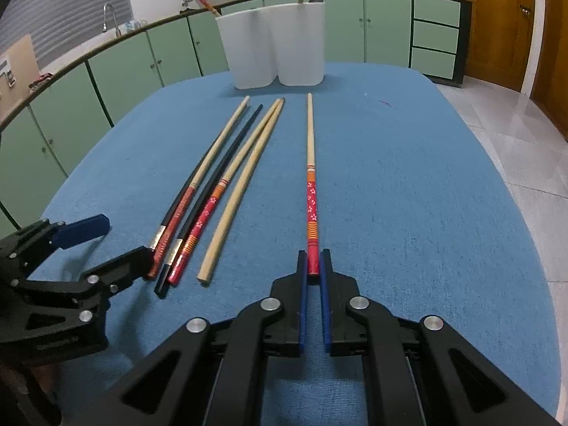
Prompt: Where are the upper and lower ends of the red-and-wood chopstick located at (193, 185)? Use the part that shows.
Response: (250, 97) and (149, 279)

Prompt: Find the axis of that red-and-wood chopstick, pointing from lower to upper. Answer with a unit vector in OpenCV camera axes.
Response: [0.17, -0.78, 0.60]

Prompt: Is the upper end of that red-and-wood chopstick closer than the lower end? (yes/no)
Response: no

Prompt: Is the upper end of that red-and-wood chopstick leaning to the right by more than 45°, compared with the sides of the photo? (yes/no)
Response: no

